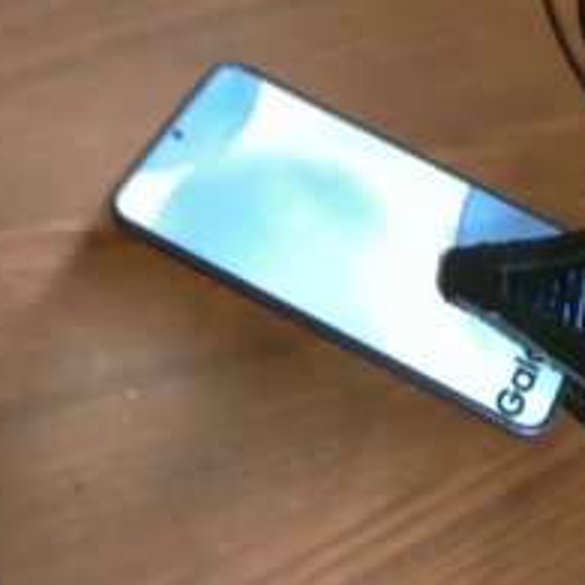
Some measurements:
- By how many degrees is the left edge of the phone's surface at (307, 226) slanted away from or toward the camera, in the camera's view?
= 4 degrees toward
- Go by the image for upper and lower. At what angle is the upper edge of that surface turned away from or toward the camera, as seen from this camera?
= 28 degrees away
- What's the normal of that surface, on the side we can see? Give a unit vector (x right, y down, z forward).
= x=0.05, y=-0.41, z=-0.91
